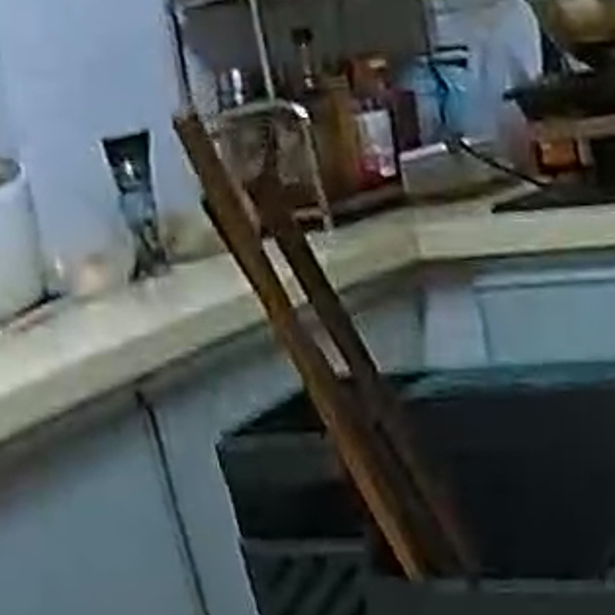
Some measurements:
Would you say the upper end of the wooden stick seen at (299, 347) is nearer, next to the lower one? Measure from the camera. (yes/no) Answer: yes
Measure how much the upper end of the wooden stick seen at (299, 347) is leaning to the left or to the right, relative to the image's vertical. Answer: left by 28 deg
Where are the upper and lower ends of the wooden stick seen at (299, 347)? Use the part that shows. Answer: (180, 114) and (423, 578)
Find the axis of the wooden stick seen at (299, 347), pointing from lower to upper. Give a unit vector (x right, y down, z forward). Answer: x=-0.42, y=-0.82, z=-0.39
